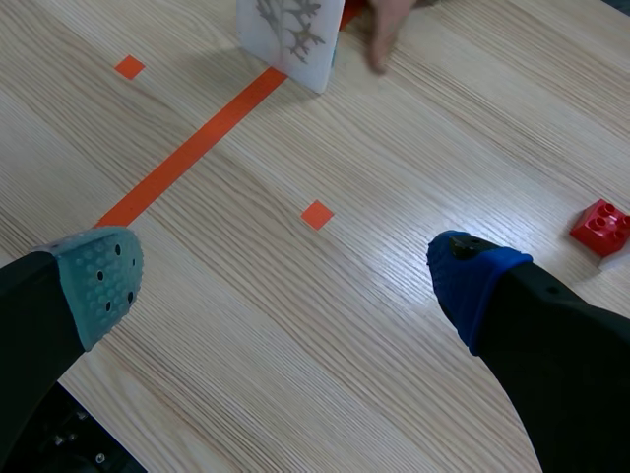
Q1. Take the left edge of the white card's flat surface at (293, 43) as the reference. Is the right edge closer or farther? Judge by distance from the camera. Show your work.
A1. Normal (right, down, forward): [-0.52, 0.77, -0.37]
Result: Closer

